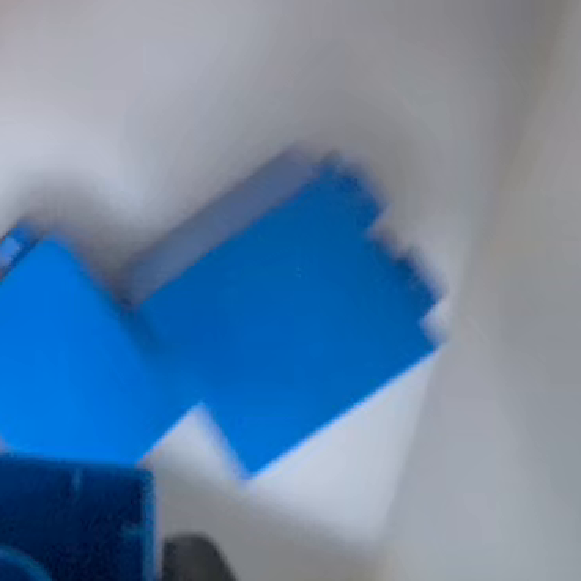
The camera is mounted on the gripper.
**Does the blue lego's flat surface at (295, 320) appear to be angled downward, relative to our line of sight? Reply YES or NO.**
YES

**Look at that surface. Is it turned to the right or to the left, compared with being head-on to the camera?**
Right

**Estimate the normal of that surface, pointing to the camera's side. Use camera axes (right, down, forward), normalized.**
x=0.18, y=0.21, z=-0.96

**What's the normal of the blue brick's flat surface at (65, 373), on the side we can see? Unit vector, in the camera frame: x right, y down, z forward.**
x=0.17, y=0.18, z=-0.97

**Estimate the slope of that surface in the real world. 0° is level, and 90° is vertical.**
2°

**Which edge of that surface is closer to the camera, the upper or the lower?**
Upper

